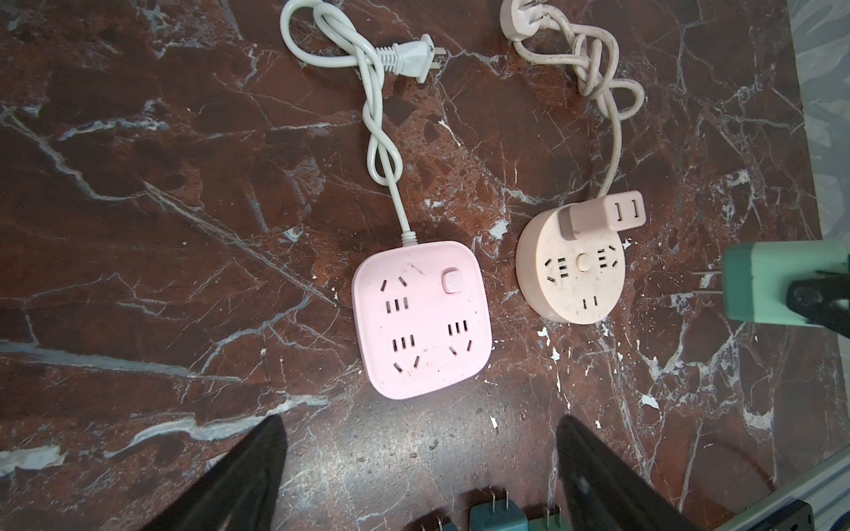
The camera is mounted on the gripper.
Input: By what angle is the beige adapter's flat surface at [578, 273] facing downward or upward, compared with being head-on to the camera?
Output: 4 degrees upward.
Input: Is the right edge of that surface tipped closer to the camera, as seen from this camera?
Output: No.
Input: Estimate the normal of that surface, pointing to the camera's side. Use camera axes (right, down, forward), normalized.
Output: (0.31, -0.06, -0.95)
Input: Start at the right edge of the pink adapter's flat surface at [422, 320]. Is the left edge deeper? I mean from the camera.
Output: No.
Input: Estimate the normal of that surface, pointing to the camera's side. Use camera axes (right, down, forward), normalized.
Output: (0.32, -0.07, -0.95)
